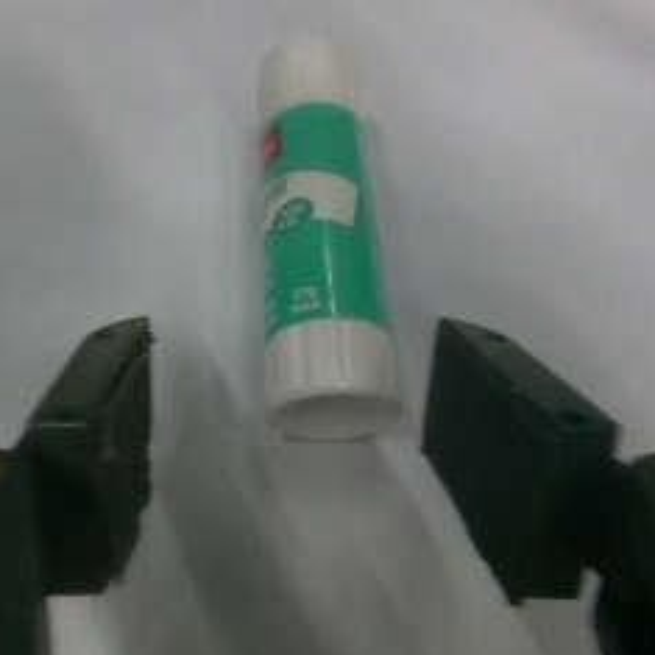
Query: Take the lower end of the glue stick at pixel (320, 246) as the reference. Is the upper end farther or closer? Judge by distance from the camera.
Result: farther
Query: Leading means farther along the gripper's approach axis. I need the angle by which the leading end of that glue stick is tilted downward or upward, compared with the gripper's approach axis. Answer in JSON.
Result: {"direction": "up", "degrees": 43}
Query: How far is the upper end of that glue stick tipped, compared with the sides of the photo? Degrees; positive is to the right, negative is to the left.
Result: -6
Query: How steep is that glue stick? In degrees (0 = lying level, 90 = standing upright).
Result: 1°
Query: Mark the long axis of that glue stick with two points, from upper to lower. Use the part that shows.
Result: (299, 37) and (339, 439)
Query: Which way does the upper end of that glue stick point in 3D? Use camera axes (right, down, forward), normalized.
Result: x=-0.08, y=-0.87, z=0.48
